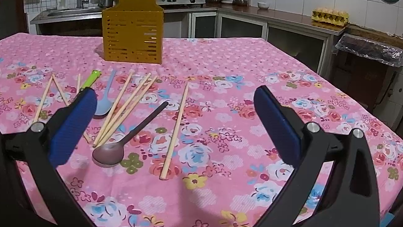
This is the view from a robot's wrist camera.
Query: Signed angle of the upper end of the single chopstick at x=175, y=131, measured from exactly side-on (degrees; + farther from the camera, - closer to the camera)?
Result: 49
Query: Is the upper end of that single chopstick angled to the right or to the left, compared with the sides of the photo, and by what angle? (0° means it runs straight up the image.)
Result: To the right by 15 degrees
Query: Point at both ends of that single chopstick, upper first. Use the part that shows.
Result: x=188, y=81 and x=162, y=180
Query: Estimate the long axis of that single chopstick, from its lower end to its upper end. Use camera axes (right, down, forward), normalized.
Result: [0.05, -0.63, 0.78]
